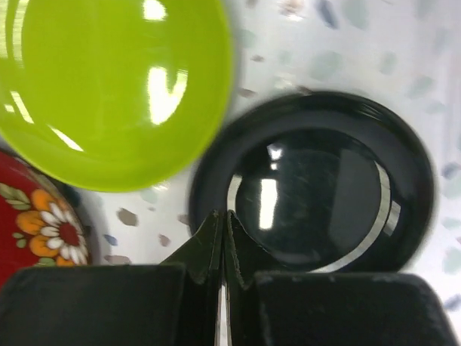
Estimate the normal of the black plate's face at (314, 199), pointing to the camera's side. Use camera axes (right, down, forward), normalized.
x=-0.06, y=0.33, z=-0.94

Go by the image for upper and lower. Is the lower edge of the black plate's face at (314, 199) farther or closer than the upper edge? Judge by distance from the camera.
farther

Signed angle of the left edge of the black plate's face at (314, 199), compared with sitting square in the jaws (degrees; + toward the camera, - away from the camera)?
-4

